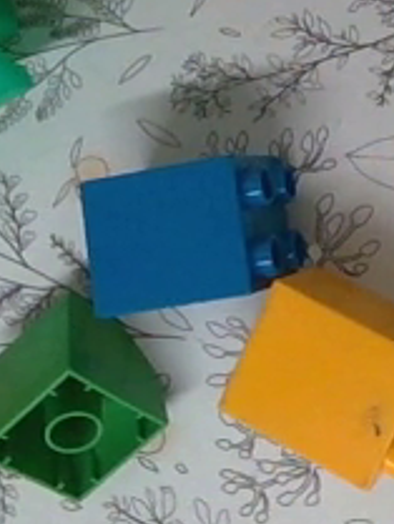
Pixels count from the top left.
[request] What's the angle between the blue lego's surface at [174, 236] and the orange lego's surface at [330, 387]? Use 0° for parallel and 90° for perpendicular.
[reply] 1°.
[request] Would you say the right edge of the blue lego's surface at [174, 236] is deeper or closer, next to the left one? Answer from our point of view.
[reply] Closer.
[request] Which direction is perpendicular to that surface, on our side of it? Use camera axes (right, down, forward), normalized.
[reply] [-0.41, 0.10, -0.91]
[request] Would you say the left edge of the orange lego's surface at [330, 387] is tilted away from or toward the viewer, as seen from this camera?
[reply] Away from the viewer.
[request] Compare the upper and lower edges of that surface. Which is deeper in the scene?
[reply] The lower edge.
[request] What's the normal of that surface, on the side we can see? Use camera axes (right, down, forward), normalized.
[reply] [-0.40, 0.08, -0.91]
